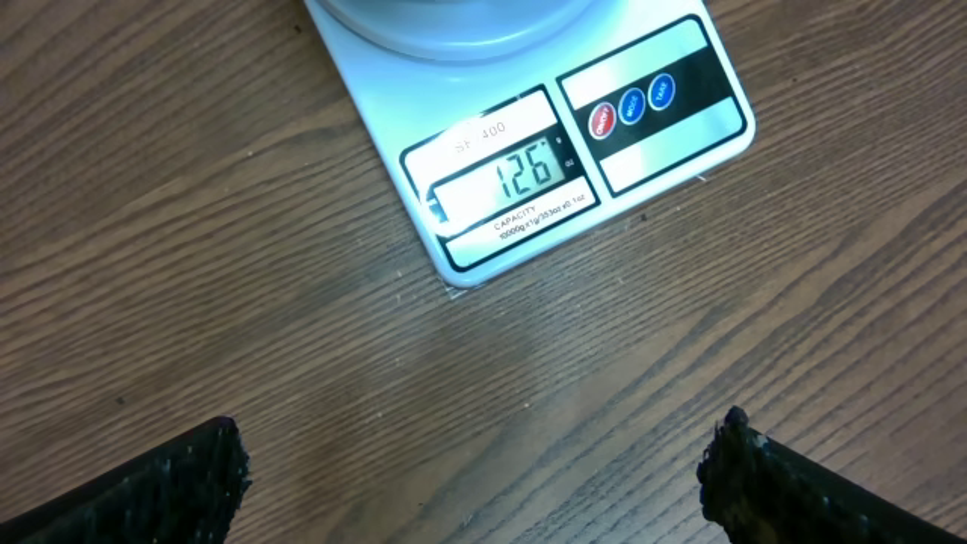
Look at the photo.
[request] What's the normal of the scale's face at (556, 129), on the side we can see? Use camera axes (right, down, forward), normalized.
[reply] x=0.04, y=0.00, z=-1.00
